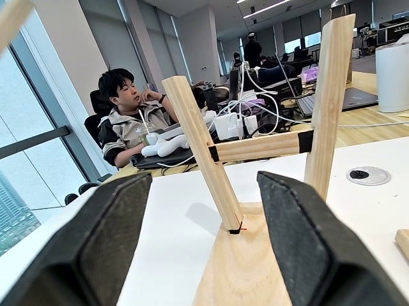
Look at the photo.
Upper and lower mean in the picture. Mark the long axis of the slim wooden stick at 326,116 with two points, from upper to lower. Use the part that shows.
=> 338,16 and 315,198
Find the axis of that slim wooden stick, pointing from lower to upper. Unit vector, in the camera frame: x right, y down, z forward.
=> x=-0.07, y=-0.96, z=-0.27
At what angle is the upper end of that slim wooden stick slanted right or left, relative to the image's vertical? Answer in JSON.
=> {"direction": "right", "degrees": 7}
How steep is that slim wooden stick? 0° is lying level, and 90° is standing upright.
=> 77°
